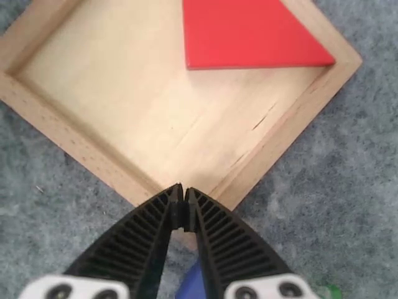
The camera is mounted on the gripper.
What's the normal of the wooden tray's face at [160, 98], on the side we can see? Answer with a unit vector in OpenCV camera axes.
(0.10, 0.11, -0.99)

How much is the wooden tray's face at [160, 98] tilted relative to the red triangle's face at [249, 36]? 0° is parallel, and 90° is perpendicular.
1°

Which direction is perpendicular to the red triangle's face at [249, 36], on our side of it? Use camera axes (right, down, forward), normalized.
(0.09, 0.11, -0.99)

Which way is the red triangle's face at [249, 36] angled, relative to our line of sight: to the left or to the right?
right

